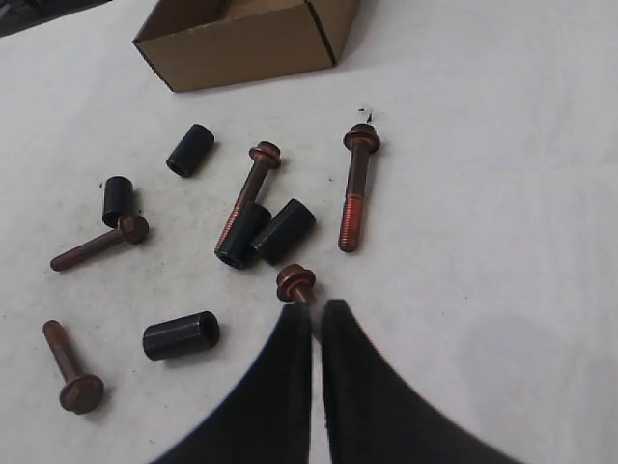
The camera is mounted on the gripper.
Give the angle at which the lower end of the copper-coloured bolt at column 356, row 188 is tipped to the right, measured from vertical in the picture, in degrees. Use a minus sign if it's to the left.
-8
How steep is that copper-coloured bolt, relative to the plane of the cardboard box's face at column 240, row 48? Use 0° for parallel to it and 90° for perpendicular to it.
86 deg
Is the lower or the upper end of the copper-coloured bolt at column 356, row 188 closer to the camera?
the lower end
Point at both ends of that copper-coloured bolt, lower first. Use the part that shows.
column 347, row 252 and column 365, row 123
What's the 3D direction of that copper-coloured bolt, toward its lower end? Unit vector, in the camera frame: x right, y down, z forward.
x=-0.16, y=0.85, z=-0.50
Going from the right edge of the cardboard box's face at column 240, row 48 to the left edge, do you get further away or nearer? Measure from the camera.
further away
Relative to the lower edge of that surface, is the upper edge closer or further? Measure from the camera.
closer
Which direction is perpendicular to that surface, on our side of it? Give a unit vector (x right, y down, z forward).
x=-0.21, y=0.87, z=-0.45
